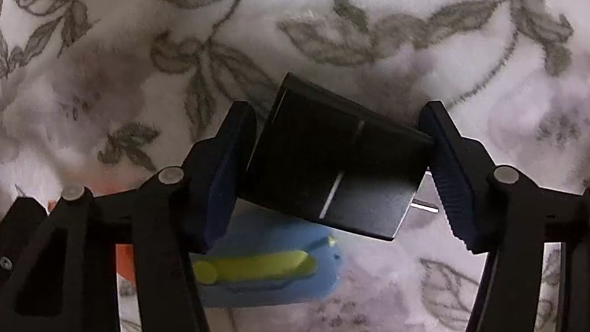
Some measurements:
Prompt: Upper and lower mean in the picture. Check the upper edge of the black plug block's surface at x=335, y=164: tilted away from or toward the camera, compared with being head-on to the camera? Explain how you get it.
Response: Normal (right, down, forward): (0.00, 0.29, -0.96)
Result: Toward.

